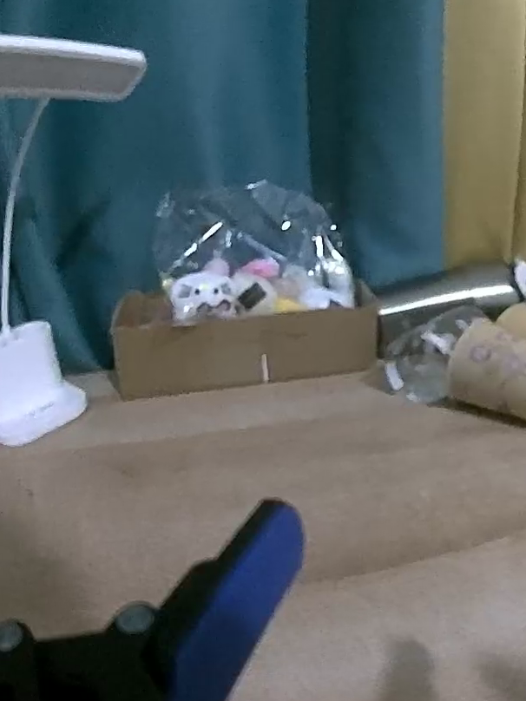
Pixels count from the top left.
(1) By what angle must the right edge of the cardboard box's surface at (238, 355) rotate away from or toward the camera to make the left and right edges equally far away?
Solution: Turn it toward the camera by 2 degrees
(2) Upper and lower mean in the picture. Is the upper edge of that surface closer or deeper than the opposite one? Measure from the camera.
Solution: Closer
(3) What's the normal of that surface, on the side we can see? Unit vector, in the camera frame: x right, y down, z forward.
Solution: [0.08, 0.38, -0.92]
